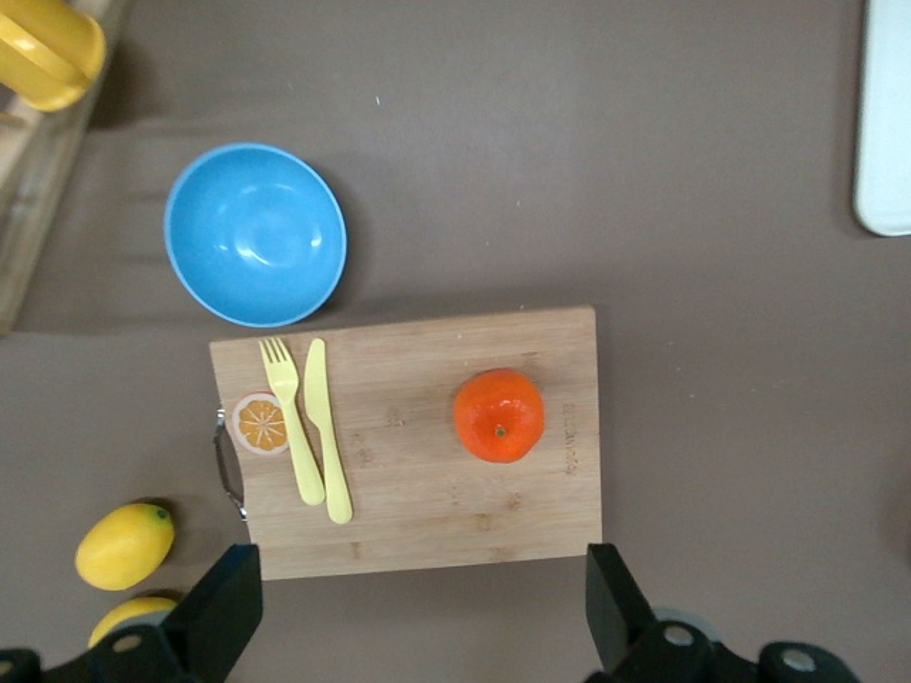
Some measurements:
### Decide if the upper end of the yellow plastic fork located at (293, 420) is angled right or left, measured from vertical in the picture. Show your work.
Ends: upper (272, 337); lower (313, 505)
Result: left

